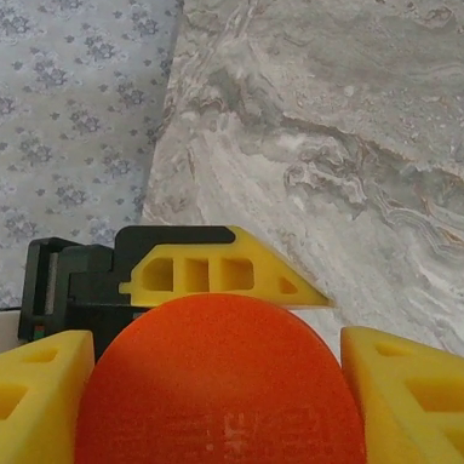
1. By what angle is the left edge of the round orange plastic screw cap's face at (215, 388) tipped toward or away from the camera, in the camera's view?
7° away from the camera
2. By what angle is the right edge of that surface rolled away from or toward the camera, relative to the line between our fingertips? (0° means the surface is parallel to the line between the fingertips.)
6° toward the camera
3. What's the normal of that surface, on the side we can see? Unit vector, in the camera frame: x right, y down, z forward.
(-0.08, -0.31, -0.95)
